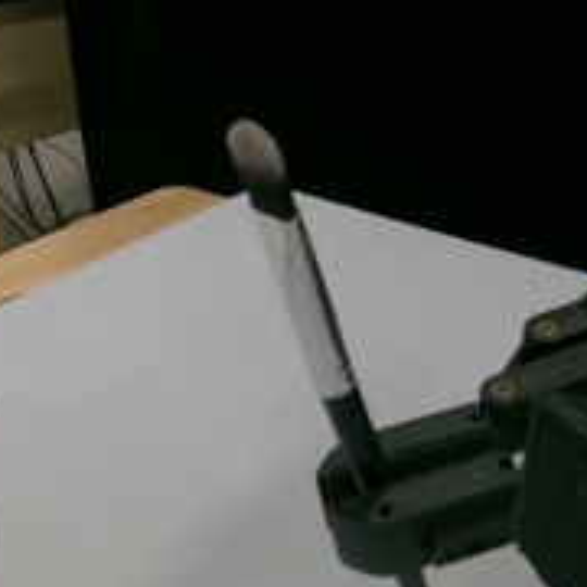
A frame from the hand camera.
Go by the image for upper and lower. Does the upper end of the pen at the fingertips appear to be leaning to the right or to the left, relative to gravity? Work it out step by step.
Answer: Ends: upper (x=244, y=118); lower (x=374, y=491)
Axis, lower to upper (right, down, forward): [-0.27, -0.73, -0.63]
Up: [0.08, -0.89, -0.45]
Result: Left.
